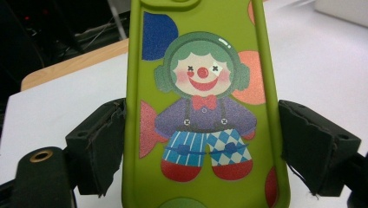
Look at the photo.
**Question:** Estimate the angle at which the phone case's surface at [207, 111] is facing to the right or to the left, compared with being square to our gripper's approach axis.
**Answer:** Right by 2°

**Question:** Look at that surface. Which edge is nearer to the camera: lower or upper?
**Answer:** Lower

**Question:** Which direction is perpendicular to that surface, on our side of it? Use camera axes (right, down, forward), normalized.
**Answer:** (0.03, -0.22, -0.98)

